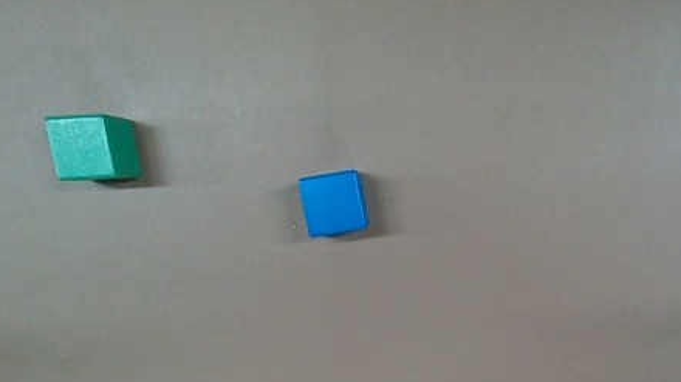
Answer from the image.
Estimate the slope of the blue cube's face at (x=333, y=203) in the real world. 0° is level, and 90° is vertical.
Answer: 6 degrees
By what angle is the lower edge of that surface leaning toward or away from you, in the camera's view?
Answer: 7 degrees away
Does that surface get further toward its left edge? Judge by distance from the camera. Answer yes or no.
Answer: yes
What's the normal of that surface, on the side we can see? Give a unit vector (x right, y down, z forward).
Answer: (-0.17, 0.11, -0.98)
